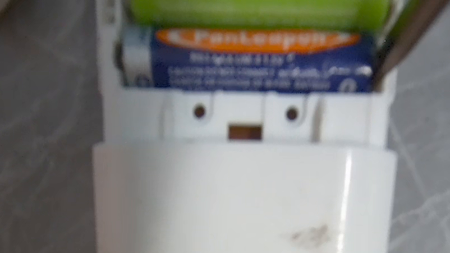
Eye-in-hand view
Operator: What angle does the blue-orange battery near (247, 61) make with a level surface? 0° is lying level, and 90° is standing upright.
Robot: 7 deg
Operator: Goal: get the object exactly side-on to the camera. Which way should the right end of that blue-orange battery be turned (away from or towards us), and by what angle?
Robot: 0 deg
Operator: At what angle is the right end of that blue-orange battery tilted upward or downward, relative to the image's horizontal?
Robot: Down by 1 deg
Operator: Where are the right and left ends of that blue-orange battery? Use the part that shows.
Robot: (375, 62) and (121, 60)
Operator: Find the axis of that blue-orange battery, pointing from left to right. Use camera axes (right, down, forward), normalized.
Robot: (1.00, 0.01, -0.06)
